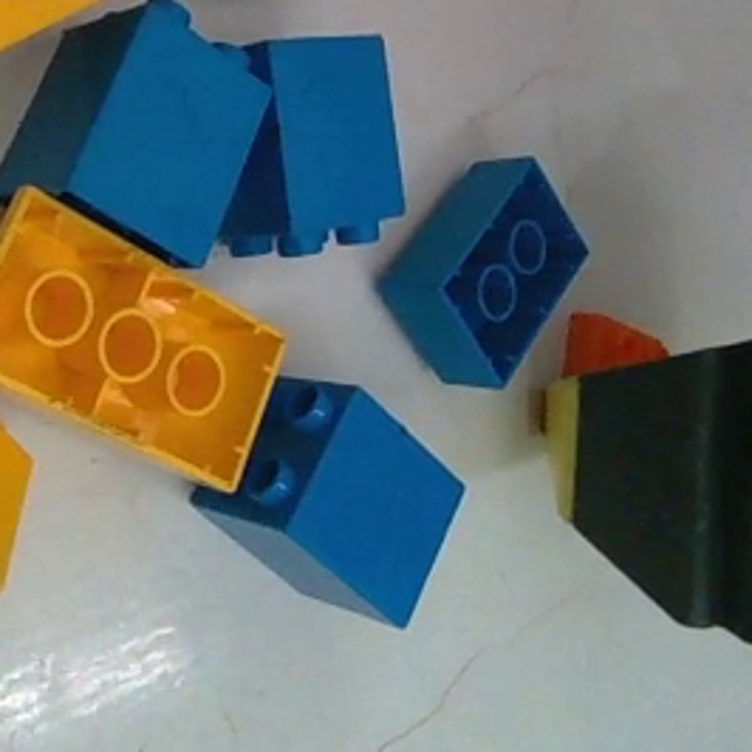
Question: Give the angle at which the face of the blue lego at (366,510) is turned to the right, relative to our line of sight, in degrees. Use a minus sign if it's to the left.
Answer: 43

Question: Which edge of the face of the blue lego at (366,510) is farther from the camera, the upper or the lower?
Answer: Lower

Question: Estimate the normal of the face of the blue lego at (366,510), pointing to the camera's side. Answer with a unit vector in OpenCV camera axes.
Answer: [0.68, 0.10, -0.73]

